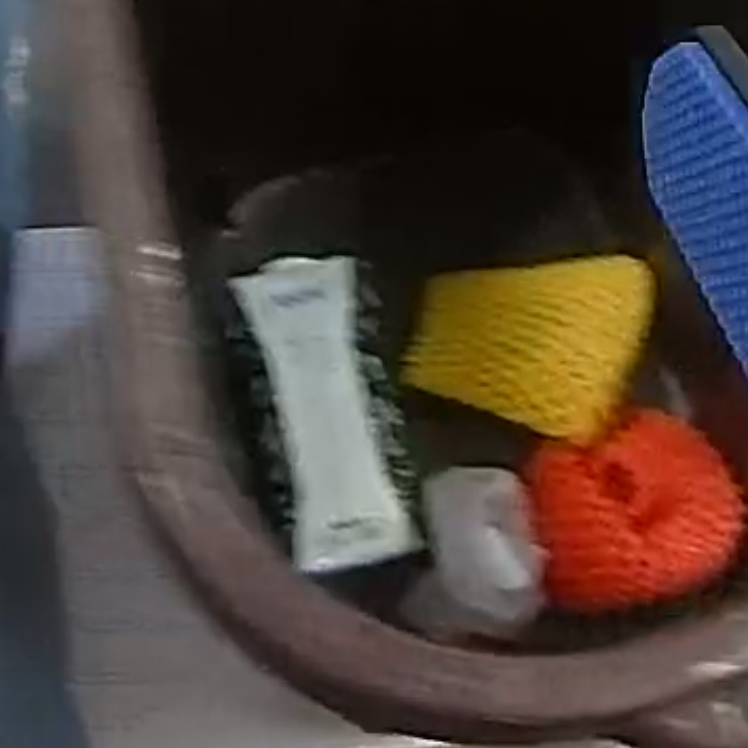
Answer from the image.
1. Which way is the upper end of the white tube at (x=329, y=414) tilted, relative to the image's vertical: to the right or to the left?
Left
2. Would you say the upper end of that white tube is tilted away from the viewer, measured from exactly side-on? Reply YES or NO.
YES
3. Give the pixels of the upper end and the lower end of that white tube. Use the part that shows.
(x=292, y=256) and (x=365, y=570)
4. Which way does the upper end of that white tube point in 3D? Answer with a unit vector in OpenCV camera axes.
x=-0.24, y=-0.94, z=0.23
